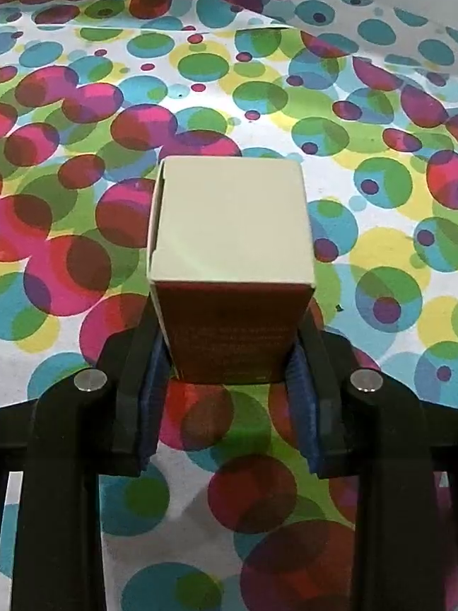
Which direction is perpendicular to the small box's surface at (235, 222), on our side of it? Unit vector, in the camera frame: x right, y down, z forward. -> x=0.05, y=-0.39, z=-0.92
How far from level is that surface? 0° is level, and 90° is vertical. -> 0 degrees
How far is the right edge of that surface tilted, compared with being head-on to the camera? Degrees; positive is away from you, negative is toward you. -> 4
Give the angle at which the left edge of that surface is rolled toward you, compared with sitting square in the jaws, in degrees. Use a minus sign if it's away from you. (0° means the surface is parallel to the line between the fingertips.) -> 2
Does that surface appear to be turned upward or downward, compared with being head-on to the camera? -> Upward
